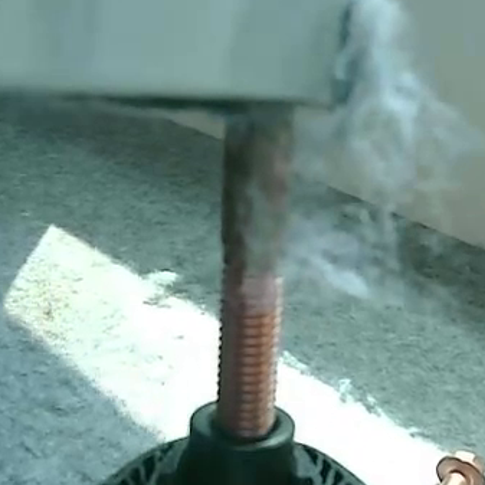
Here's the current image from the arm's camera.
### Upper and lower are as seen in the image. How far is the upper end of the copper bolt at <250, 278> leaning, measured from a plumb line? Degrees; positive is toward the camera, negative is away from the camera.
-18

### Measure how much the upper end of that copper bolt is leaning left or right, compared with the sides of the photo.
2 degrees right

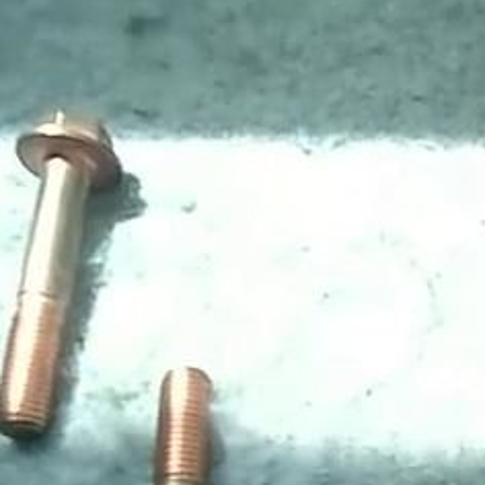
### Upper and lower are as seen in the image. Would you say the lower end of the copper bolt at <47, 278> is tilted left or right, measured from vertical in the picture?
left

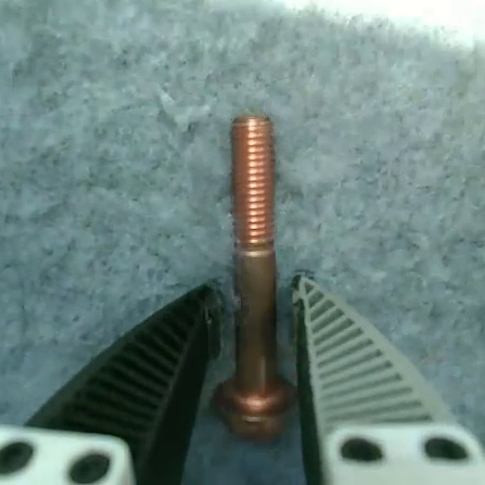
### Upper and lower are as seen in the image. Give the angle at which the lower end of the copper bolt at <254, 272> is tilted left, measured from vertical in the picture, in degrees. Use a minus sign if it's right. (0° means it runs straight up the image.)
-1

